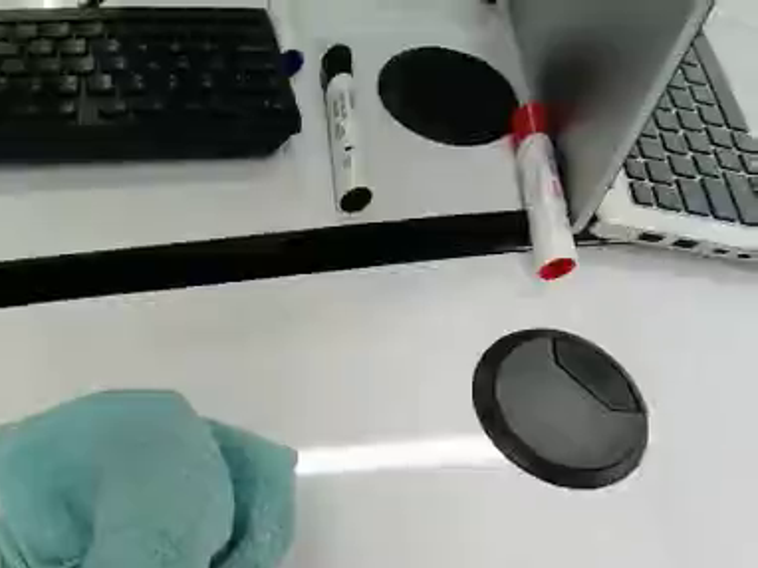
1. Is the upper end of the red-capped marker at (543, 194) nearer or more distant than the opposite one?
more distant
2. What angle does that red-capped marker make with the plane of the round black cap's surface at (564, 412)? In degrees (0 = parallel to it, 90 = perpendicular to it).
0°
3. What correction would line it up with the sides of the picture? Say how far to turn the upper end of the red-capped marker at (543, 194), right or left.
turn it right by 12°
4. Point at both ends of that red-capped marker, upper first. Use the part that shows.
(523, 105) and (559, 277)
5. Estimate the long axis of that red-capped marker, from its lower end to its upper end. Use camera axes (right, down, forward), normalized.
(-0.10, -0.77, 0.63)
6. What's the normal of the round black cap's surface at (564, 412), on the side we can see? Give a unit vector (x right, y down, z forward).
(0.37, -0.61, -0.70)
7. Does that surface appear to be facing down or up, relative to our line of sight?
up
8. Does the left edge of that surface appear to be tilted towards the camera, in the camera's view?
yes
